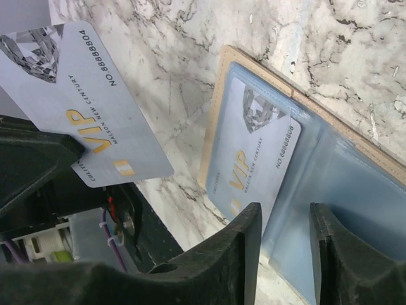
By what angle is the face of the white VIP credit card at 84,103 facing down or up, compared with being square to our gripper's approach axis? up by 9°
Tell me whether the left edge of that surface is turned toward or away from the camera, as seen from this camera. away
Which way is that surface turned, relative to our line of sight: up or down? down
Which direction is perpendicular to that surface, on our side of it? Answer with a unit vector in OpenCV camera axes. (-0.18, 0.61, -0.77)
